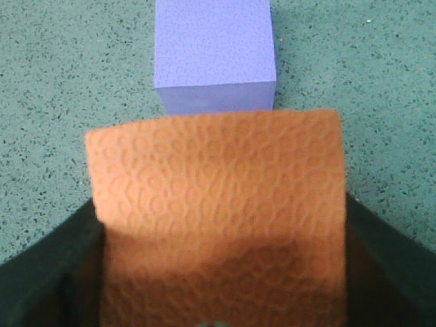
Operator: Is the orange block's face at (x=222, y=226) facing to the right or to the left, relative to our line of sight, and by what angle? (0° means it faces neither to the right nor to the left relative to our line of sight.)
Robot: To the right by 1 degree.
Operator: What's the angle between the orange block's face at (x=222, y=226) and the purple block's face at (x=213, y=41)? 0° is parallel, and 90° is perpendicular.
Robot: 19 degrees.
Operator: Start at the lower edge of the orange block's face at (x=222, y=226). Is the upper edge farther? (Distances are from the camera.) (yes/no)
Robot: No.
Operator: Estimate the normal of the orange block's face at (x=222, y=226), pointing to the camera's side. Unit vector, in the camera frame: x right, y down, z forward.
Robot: x=0.01, y=0.08, z=-1.00
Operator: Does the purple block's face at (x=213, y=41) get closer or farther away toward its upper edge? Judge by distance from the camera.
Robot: Farther away.
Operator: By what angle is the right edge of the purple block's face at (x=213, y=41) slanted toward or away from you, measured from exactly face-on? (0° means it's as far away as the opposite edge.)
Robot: Toward me by 6 degrees.
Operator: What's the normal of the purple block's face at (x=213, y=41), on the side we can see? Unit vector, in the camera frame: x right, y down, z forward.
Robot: x=-0.08, y=-0.24, z=-0.97
